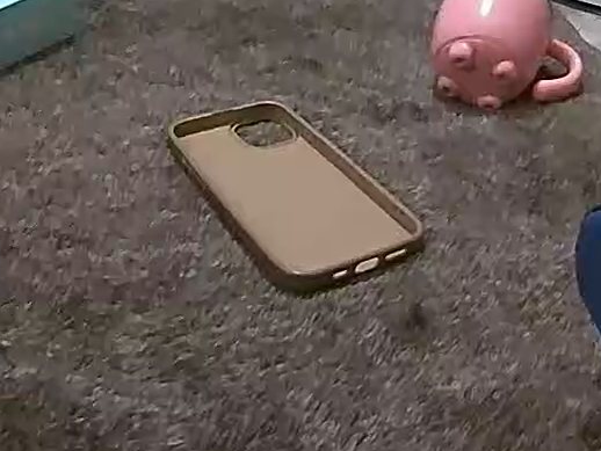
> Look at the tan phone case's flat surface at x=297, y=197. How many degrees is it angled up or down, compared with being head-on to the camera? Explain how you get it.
Normal (right, down, forward): [0.05, -0.80, -0.60]
Result: 55° up
